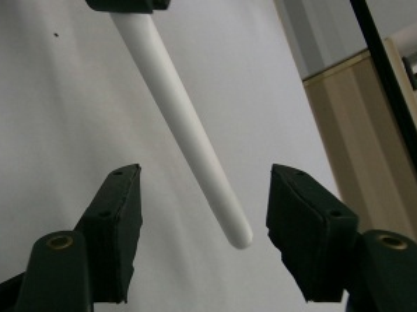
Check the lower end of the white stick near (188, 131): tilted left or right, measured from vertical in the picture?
Right.

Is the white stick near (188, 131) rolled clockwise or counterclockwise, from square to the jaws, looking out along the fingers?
Counterclockwise.

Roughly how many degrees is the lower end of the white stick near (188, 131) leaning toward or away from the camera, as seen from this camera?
Away by 16 degrees.

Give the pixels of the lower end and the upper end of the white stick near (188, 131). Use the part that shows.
(245, 247) and (126, 6)

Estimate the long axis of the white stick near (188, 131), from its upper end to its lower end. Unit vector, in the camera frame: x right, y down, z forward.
(0.41, 0.85, 0.33)

